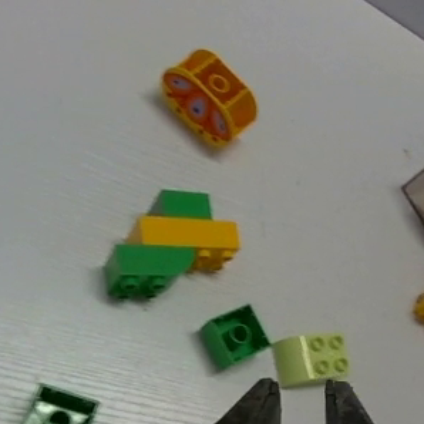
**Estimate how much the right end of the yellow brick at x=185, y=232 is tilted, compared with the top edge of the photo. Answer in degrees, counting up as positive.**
-5

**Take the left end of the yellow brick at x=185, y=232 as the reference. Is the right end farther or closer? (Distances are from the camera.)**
farther

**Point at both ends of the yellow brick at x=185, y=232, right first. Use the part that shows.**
x=240, y=238 and x=127, y=227

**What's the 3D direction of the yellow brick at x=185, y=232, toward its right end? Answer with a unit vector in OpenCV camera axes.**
x=0.92, y=0.09, z=0.37

